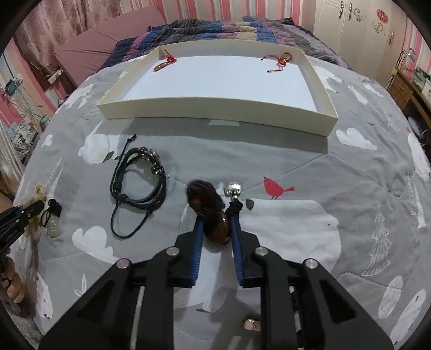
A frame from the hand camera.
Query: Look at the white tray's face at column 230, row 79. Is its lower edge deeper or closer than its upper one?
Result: Closer
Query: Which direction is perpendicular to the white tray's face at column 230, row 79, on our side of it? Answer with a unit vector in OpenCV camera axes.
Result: x=-0.08, y=-0.44, z=-0.89
